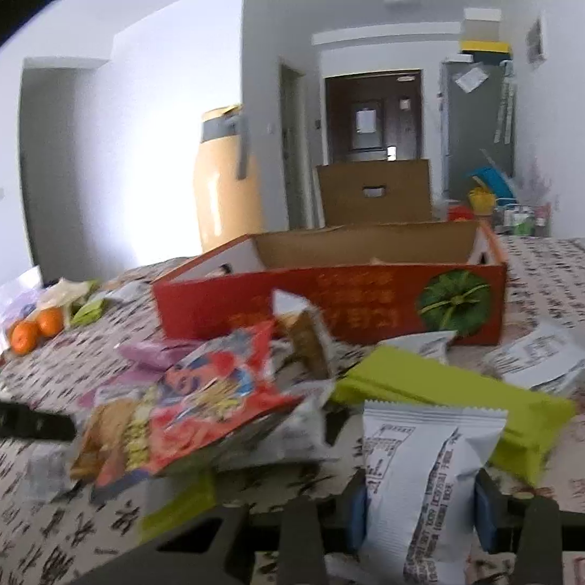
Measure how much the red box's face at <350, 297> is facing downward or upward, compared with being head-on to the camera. 22° downward
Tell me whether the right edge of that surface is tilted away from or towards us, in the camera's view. towards us
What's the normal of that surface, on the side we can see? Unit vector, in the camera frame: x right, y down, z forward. x=-0.34, y=0.36, z=-0.87
